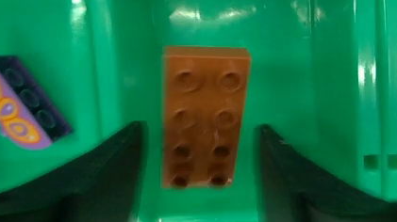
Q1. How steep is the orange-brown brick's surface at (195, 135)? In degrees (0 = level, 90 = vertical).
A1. 23 degrees

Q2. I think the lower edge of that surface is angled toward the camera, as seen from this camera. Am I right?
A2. no

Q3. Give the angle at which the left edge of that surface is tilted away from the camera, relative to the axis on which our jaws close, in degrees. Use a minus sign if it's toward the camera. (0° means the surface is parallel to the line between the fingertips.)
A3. -8

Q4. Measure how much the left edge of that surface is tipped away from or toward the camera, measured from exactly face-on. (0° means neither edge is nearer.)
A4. 7 degrees toward the camera

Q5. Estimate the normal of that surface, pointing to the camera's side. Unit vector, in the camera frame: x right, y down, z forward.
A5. (0.11, 0.49, -0.86)

